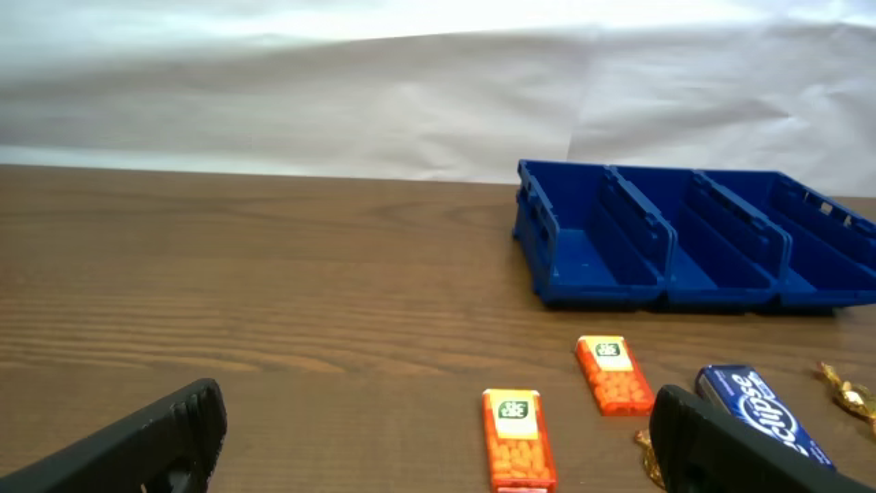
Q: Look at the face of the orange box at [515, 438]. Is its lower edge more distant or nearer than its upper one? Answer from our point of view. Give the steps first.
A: Normal (right, down, forward): [0.03, -0.82, -0.57]
Result: nearer
